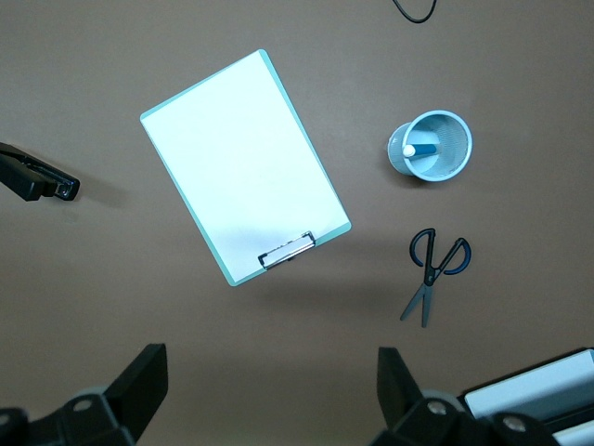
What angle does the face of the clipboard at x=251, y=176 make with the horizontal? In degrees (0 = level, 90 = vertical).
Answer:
0 degrees
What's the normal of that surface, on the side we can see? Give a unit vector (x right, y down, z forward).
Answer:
(-0.04, 0.13, -0.99)
